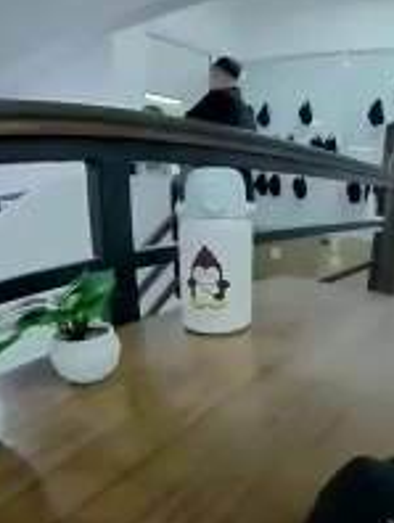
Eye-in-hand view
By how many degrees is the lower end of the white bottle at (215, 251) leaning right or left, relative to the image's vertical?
right by 1 degree

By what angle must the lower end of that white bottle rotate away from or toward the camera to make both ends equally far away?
turn it toward the camera by 2 degrees

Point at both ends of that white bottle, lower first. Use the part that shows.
(217, 331) and (215, 168)

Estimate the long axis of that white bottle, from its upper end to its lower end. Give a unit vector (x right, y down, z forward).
x=0.02, y=1.00, z=0.06

